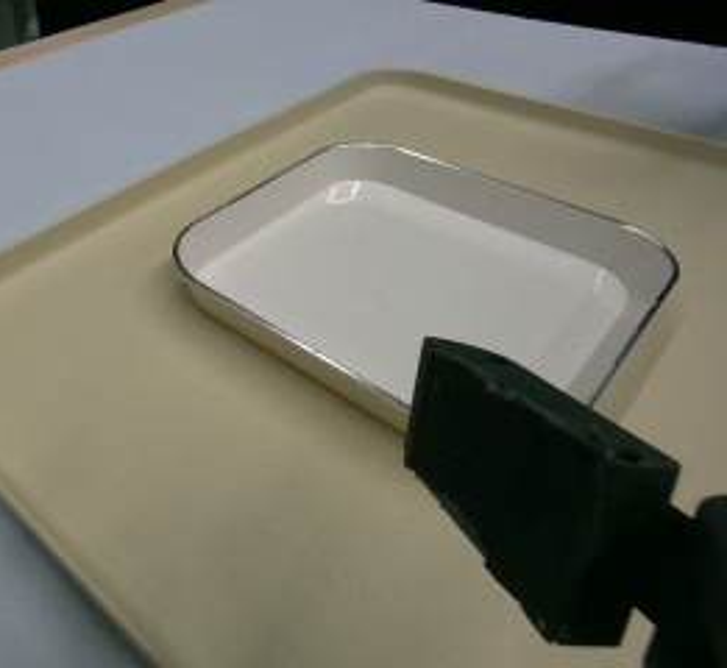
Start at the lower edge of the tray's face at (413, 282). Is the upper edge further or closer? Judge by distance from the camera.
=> Further.
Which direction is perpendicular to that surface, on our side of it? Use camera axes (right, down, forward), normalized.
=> (0.21, -0.72, -0.66)
